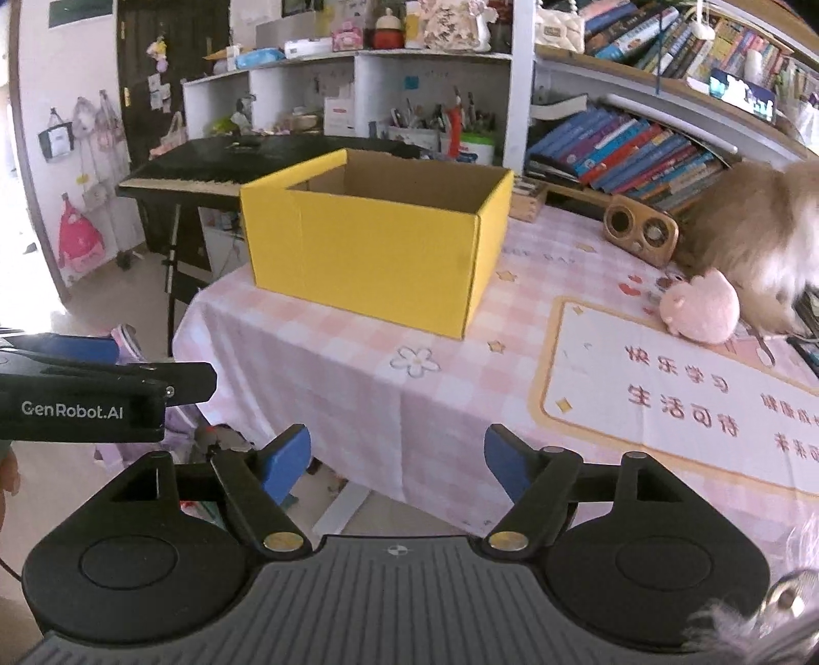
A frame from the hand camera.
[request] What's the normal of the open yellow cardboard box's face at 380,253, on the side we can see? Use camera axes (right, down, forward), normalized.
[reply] [-0.36, 0.56, -0.74]
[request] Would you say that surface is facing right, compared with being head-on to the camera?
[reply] no
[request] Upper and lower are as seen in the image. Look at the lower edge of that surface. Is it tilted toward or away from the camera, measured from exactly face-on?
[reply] away
